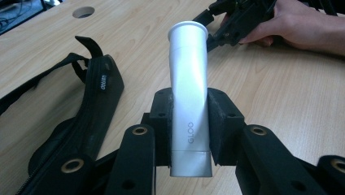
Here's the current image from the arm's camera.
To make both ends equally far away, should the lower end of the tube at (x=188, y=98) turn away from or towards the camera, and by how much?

turn it 23 degrees away from the camera

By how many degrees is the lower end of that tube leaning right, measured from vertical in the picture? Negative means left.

0

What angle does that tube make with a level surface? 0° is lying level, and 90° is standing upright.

15 degrees

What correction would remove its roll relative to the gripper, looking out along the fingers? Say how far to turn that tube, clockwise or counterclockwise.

turn it 2 degrees counterclockwise

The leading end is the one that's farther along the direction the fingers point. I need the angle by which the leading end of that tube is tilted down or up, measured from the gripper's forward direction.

53 degrees up

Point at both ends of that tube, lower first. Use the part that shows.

(x=189, y=177) and (x=188, y=21)

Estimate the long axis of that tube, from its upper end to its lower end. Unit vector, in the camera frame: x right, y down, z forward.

x=-0.02, y=0.94, z=-0.34

